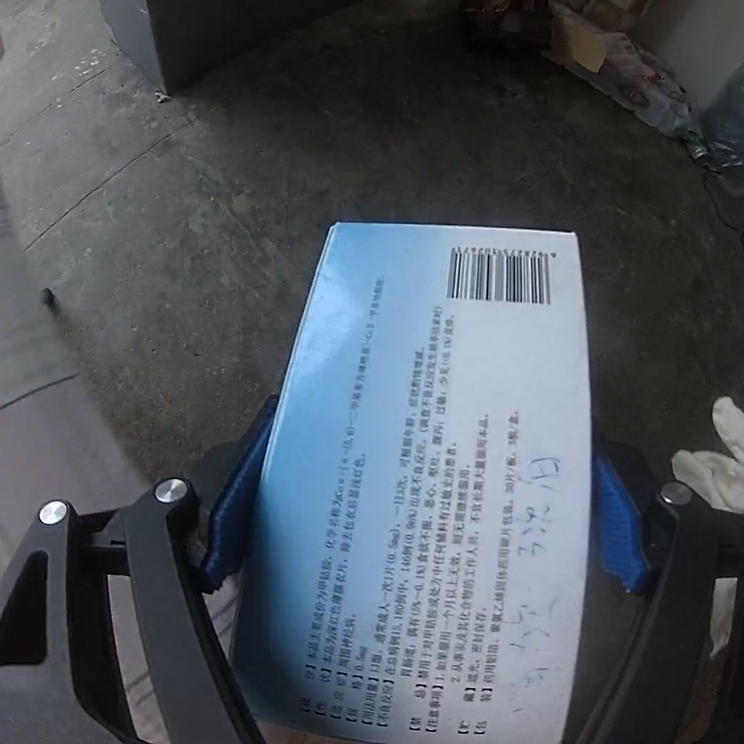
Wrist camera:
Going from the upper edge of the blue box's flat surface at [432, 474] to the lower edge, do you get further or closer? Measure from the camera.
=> closer
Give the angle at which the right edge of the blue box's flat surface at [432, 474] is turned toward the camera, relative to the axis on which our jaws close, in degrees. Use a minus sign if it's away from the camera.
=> 3
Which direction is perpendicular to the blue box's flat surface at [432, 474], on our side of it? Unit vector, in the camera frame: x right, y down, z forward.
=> (-0.13, -0.40, -0.91)
